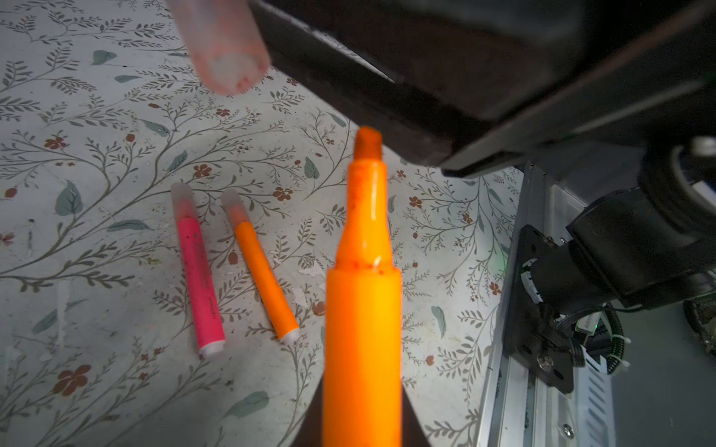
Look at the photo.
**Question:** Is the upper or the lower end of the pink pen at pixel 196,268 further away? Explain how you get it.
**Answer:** Ends: lower 213,354; upper 180,182
Axis, upper to lower (right, down, forward): [0.44, 0.80, -0.40]
Result: The upper end

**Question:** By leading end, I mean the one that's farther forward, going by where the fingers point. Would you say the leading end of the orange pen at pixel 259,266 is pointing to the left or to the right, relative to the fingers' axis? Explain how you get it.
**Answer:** Ends: upper 225,190; lower 293,342
Axis, lower to upper (right, down, forward): [-0.54, -0.77, 0.36]
Fingers: [-0.01, -0.45, 0.89]
Result: To the left

